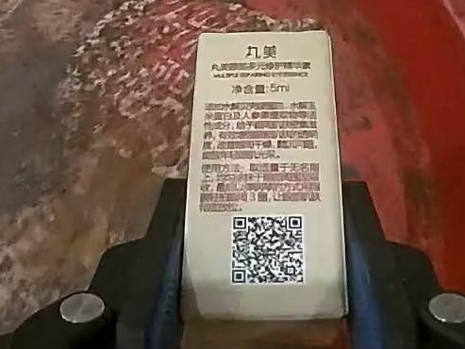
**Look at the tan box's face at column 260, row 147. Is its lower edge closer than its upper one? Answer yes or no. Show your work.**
Normal (right, down, forward): (-0.08, -0.42, -0.90)
Result: Yes.

